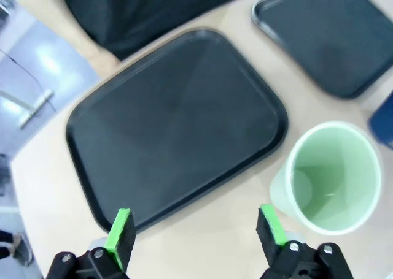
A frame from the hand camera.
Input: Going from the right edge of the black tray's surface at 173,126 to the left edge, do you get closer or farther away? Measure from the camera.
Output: farther away
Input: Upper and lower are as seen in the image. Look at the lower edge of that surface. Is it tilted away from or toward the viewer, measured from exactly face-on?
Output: toward the viewer
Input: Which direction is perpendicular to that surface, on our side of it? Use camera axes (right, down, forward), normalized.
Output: x=-0.17, y=-0.27, z=-0.95
